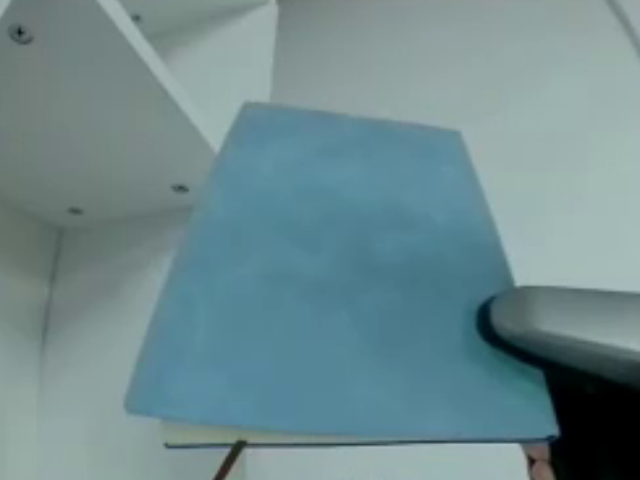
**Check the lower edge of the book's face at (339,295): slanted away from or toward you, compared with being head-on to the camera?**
toward

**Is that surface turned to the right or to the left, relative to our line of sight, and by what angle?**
right by 7 degrees

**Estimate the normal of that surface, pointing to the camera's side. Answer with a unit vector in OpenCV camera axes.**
x=0.07, y=-0.72, z=-0.69

